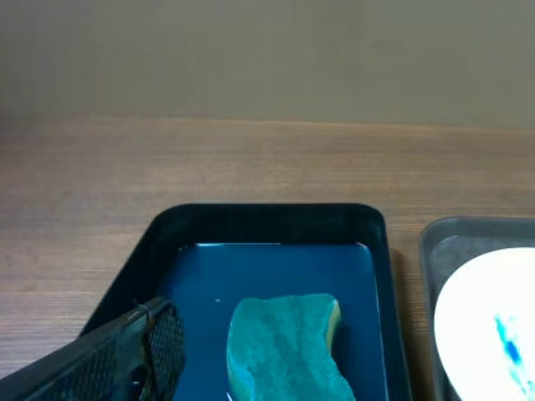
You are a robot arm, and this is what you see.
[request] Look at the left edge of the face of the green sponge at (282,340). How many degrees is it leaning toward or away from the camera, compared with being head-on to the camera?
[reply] away from the camera by 7 degrees
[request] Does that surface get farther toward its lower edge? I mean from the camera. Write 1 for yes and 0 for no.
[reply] 0
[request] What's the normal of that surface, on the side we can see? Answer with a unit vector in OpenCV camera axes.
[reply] (-0.09, -0.83, -0.55)
